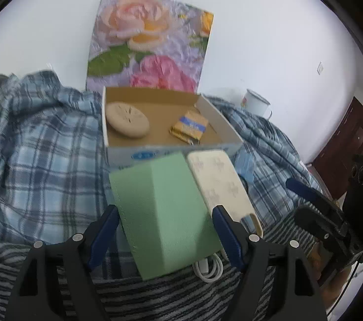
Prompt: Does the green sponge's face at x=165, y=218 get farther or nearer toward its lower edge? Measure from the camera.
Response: Nearer.

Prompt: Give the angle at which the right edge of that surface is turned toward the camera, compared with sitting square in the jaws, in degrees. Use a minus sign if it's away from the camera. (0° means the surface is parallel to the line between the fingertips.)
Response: -4

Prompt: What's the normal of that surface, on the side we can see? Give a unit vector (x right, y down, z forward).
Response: x=0.17, y=-0.52, z=-0.84

